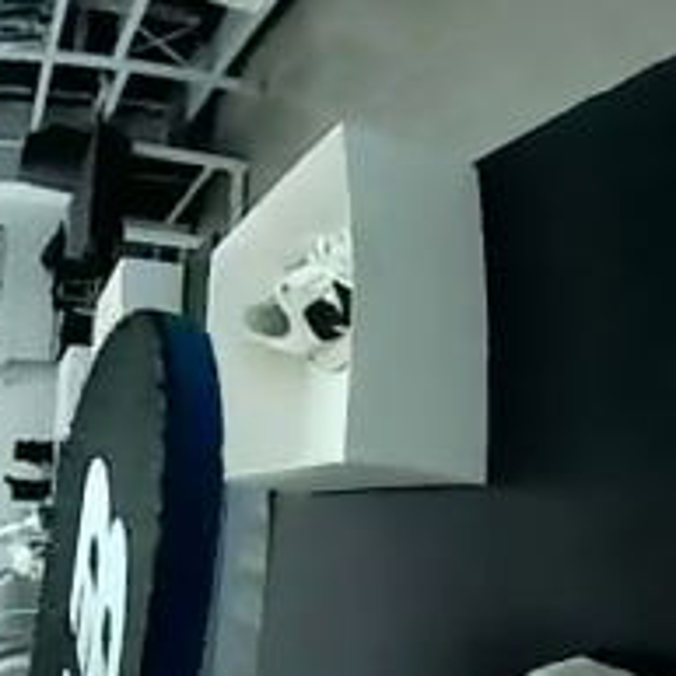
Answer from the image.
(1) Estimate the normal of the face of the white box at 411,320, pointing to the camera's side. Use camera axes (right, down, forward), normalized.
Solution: (0.52, -0.22, -0.83)
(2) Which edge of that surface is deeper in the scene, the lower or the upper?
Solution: the upper edge
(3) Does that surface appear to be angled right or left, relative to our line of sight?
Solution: right
